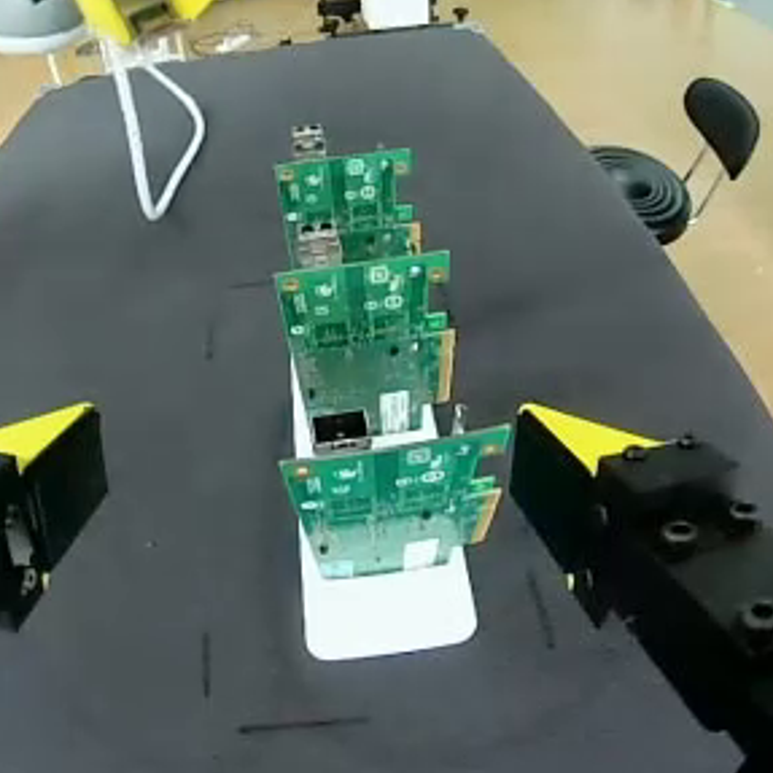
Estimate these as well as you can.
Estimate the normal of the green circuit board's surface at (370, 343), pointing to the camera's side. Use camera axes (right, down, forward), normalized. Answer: x=0.15, y=0.79, z=-0.59
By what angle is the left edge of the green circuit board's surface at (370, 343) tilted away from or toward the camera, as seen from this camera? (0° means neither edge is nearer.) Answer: 12 deg toward
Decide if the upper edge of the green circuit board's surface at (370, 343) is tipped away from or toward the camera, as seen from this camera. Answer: toward
